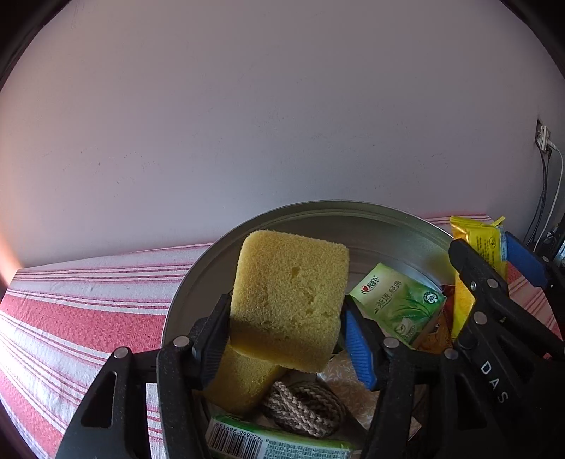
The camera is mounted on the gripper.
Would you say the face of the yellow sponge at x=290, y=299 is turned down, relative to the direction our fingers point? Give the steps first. Normal (right, down, forward): [0.01, -0.25, -0.97]
Fingers: [0.00, -0.21, 0.98]
Result: No
